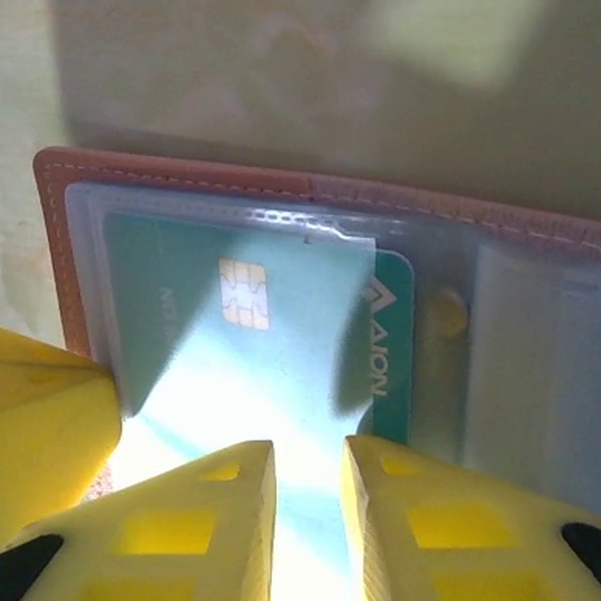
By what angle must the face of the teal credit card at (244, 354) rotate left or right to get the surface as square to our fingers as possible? turn it 27° right
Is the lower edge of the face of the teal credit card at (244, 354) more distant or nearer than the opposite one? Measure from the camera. more distant
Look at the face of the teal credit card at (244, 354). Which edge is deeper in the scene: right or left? left
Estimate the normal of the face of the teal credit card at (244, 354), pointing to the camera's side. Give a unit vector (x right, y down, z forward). [-0.46, 0.43, -0.78]
